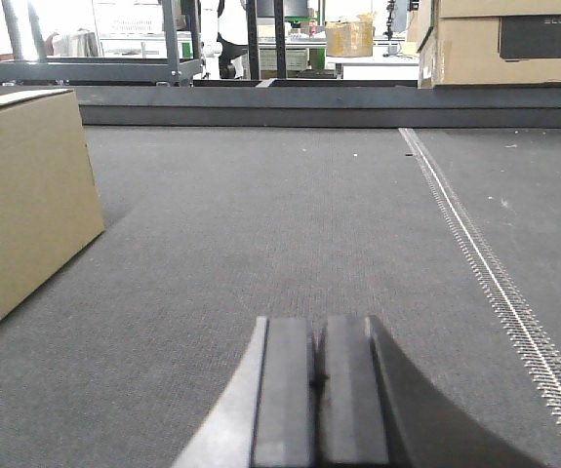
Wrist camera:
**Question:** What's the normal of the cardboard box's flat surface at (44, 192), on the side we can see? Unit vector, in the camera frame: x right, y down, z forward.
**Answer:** (0.99, -0.02, -0.15)

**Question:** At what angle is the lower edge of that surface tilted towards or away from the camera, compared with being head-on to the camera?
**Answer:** 4 degrees towards

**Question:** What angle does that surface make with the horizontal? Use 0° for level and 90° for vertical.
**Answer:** 87 degrees

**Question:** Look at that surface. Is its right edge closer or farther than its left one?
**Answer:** Farther

